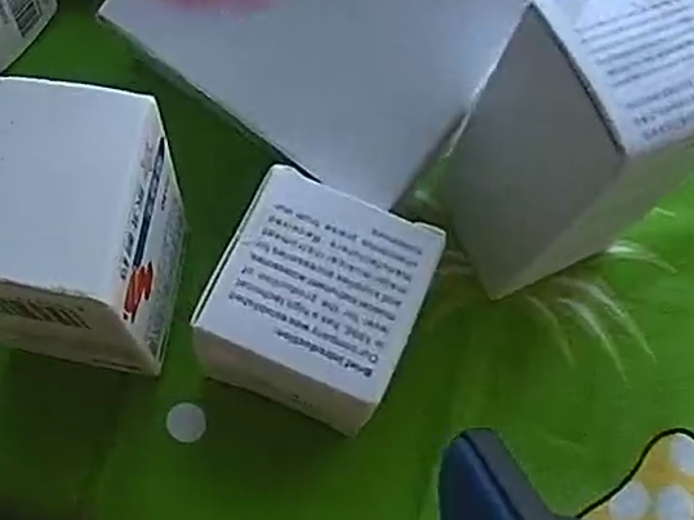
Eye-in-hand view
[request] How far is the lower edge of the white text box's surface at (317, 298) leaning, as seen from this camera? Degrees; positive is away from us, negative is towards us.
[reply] -17
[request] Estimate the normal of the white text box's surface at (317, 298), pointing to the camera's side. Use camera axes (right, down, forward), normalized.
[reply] x=0.11, y=-0.33, z=-0.94
